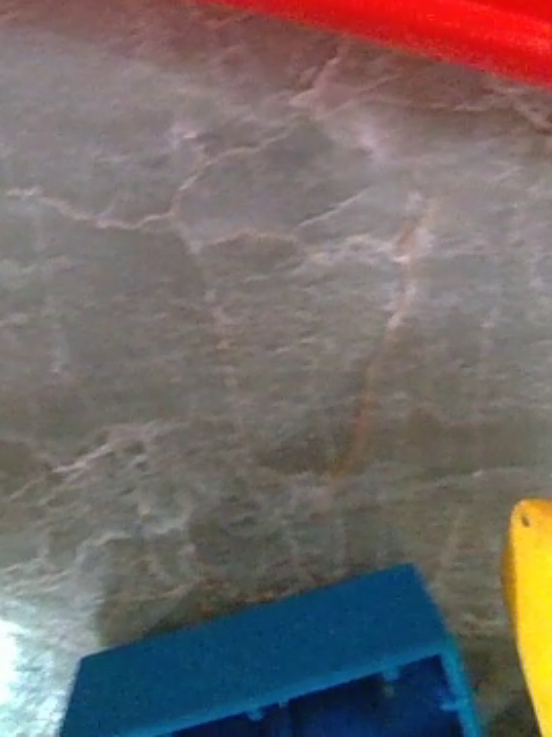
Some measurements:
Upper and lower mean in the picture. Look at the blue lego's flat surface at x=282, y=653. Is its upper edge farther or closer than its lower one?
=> Farther
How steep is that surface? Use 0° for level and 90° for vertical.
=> 89°
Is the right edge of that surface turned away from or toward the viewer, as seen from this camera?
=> Toward the viewer
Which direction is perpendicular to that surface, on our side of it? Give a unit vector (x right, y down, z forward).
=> [-0.29, -0.94, -0.19]
